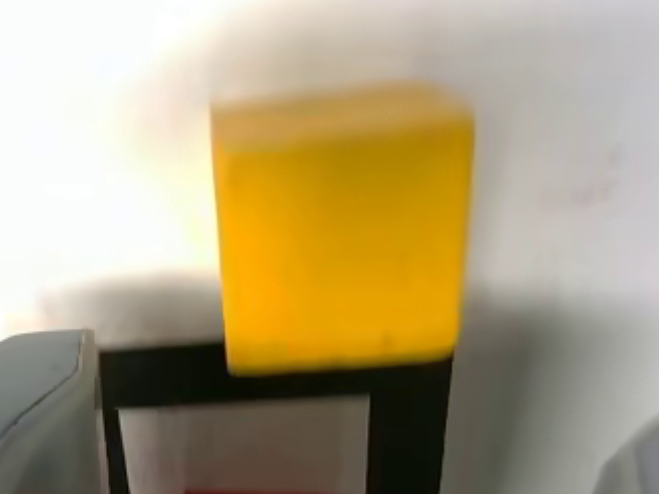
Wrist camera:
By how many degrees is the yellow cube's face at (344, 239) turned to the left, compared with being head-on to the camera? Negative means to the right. -10
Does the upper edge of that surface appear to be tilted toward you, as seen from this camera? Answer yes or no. yes
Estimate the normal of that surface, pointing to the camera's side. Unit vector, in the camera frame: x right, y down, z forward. [0.14, 0.34, -0.93]
